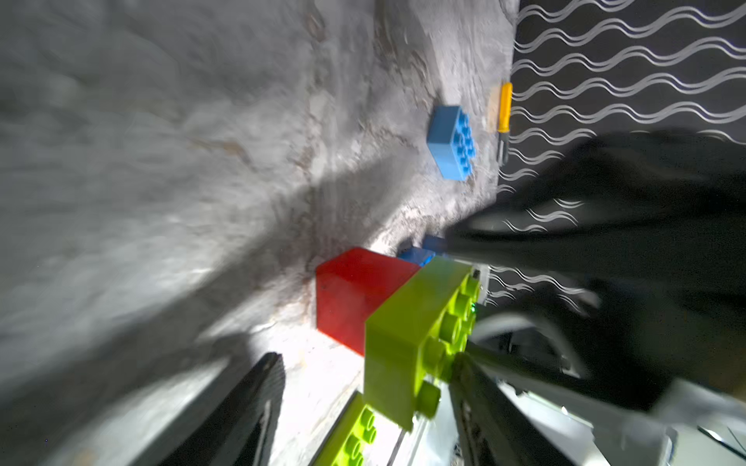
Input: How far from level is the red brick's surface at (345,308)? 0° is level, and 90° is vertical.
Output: 88 deg.
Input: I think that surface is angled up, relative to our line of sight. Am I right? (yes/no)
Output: No.
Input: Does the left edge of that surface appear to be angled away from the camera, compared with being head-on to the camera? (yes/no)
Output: Yes.
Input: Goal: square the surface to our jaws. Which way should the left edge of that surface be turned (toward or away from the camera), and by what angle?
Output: Turn it toward the camera by 31 deg.
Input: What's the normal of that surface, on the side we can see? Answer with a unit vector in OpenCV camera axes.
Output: x=-0.50, y=0.25, z=-0.83
